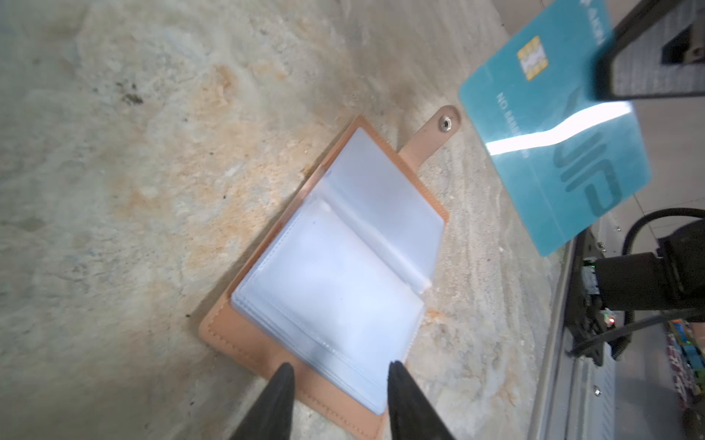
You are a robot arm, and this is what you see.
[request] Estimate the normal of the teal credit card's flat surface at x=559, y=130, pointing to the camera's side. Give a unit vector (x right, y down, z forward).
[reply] x=0.09, y=0.28, z=-0.95
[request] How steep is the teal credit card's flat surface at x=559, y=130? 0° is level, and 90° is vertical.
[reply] 45°
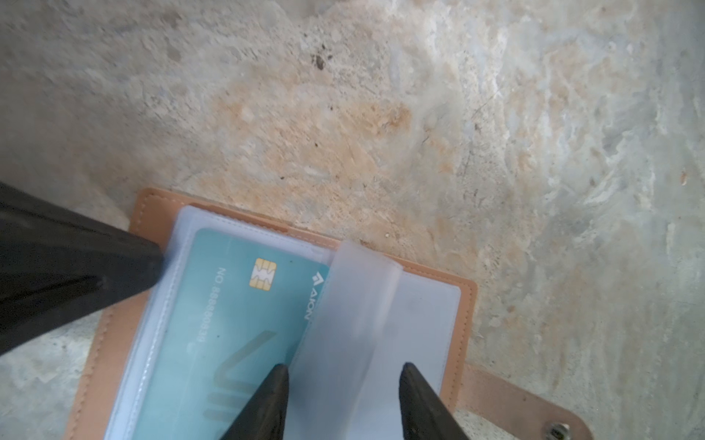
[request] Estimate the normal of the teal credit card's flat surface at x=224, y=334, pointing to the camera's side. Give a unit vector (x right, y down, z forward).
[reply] x=0.20, y=-0.10, z=-0.98
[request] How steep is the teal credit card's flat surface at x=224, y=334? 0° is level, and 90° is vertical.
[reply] 5°
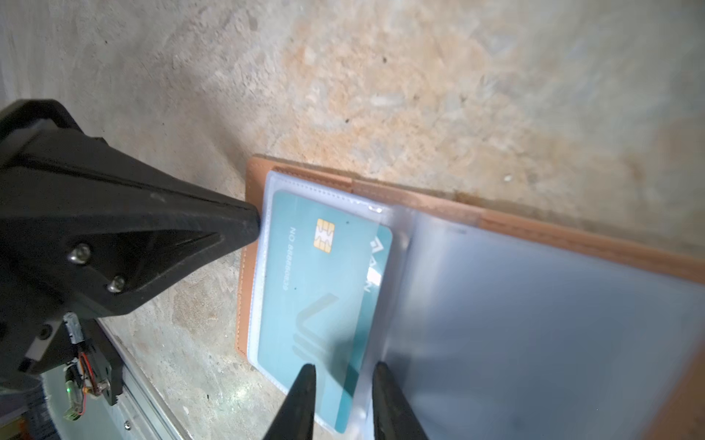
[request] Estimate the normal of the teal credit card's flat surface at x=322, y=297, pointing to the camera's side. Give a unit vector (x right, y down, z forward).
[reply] x=-0.51, y=0.10, z=-0.86
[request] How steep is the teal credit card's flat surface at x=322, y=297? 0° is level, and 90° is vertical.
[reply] 3°
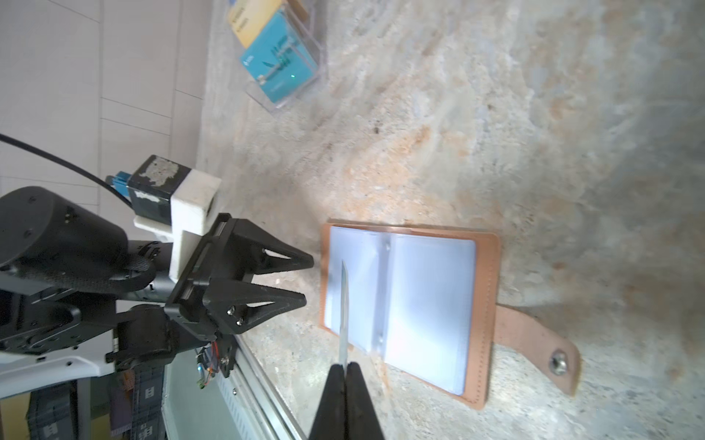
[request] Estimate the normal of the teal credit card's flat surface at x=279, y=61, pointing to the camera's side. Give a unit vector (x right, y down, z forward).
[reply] x=-0.40, y=0.76, z=-0.52
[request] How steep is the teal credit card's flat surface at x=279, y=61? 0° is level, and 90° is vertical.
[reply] 53°
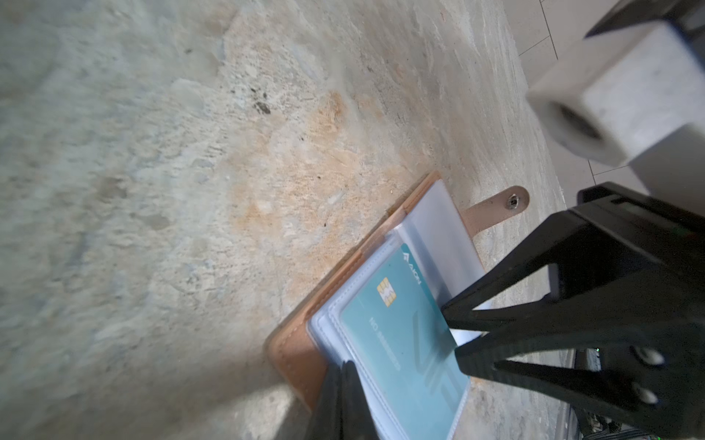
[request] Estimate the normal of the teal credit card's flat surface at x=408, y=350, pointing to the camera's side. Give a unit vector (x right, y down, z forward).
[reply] x=0.62, y=-0.23, z=-0.75
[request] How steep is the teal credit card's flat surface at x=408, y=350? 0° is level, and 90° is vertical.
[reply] 2°
